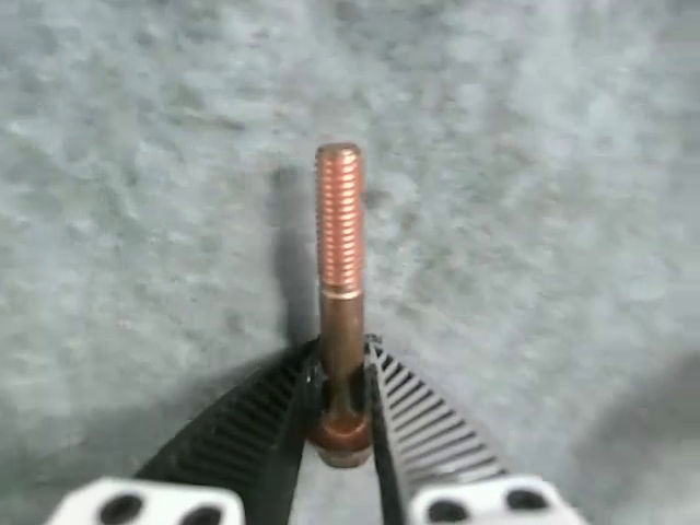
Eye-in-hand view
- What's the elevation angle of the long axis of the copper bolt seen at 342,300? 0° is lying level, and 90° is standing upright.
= 1°
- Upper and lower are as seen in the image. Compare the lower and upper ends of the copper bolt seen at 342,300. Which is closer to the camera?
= upper
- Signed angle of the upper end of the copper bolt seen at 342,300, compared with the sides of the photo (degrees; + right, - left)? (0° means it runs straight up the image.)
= -1
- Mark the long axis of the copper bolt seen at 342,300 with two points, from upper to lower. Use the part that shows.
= 339,143 and 344,466
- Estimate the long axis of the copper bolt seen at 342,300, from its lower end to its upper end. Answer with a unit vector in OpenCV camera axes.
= (-0.01, -0.89, -0.45)
